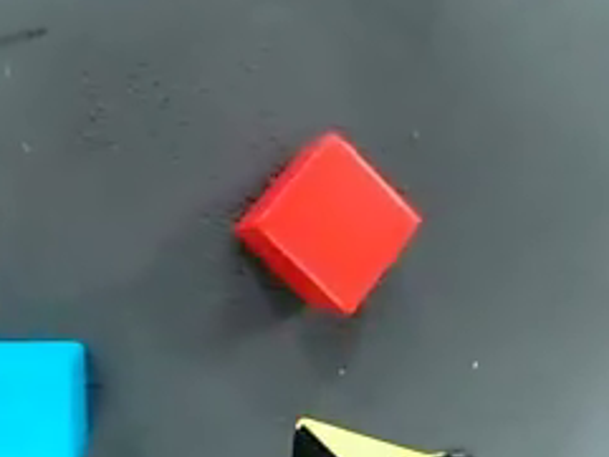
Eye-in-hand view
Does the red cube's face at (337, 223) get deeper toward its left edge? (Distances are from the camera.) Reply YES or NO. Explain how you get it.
Normal (right, down, forward): (0.29, -0.04, -0.96)
Result: NO
